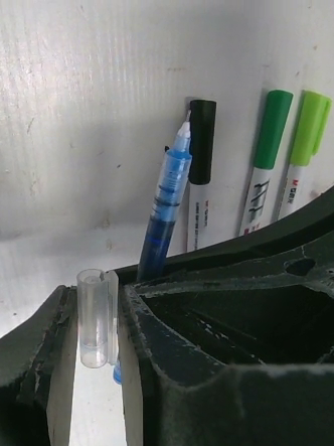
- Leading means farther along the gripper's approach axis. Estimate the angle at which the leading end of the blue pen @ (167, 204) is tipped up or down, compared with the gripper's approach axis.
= 67° up
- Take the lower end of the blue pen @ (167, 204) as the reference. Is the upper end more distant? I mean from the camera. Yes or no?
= no
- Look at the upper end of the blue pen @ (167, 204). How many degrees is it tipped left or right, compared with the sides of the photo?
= 14° right
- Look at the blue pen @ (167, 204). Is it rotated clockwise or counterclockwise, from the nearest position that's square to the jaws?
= clockwise
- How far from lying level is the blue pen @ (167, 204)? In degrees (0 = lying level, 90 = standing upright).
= 6°
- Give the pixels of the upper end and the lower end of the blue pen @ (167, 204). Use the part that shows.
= (188, 120) and (146, 283)
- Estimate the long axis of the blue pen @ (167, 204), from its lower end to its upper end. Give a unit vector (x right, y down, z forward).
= (0.23, -0.90, -0.37)
